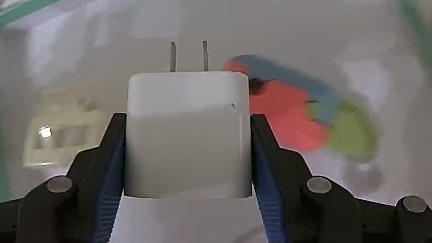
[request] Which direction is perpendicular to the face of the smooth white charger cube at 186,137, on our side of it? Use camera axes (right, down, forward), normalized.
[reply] x=-0.05, y=-0.03, z=-1.00
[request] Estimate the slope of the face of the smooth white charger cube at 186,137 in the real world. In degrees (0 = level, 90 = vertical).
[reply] 7°
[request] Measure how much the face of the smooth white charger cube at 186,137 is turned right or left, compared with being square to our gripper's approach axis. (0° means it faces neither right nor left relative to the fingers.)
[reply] 10° left
